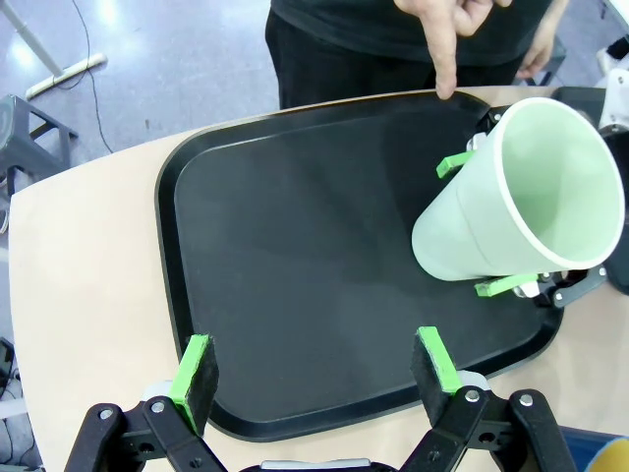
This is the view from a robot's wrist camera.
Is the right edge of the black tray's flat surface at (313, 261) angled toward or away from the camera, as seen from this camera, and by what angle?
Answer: Away by 2 degrees.
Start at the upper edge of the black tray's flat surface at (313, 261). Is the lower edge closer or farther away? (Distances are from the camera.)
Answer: Closer.
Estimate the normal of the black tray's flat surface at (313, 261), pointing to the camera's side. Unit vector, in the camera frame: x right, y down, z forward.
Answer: x=0.04, y=-0.24, z=-0.97
